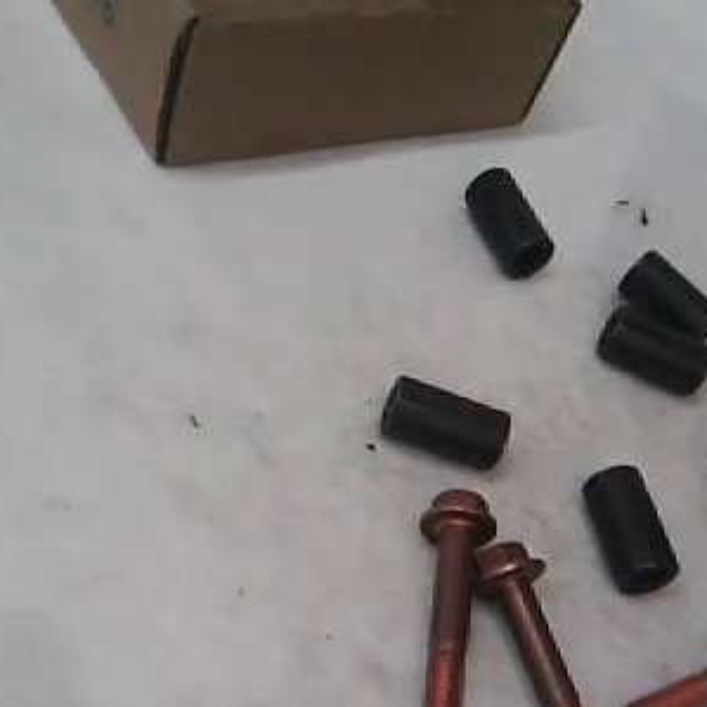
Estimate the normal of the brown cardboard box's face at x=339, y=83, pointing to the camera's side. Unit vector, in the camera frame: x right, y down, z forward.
x=0.49, y=0.73, z=-0.48
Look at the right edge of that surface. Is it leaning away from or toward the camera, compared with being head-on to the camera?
Away
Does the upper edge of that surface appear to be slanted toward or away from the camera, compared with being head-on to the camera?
Toward
